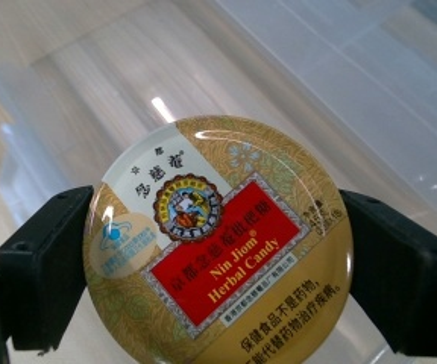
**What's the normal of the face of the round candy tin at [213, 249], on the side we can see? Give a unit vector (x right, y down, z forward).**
(0.10, -0.22, -0.97)

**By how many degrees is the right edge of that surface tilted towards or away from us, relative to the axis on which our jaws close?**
towards us by 2°

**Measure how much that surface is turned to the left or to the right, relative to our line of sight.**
to the right by 5°

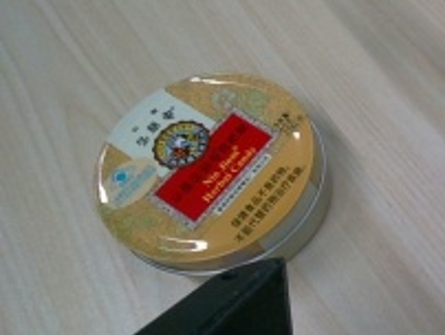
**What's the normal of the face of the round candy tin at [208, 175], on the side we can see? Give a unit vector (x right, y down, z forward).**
(-0.41, -0.49, -0.77)

